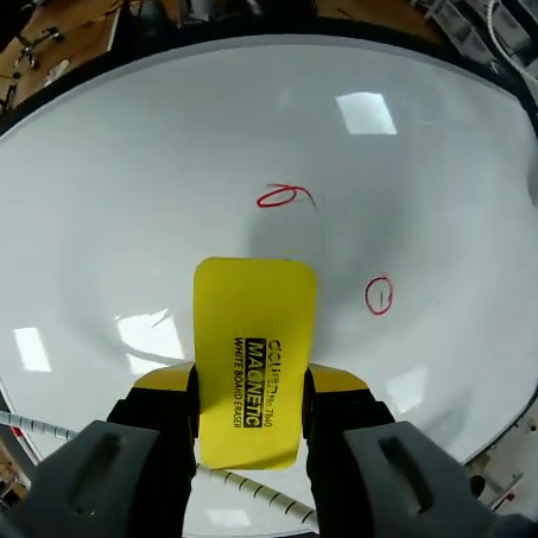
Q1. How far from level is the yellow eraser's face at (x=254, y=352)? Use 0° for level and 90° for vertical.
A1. 7 degrees.

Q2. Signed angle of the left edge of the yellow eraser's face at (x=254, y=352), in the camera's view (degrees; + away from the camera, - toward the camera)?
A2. -2

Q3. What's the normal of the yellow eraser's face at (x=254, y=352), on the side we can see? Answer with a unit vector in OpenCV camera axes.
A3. [0.09, -0.04, -0.99]

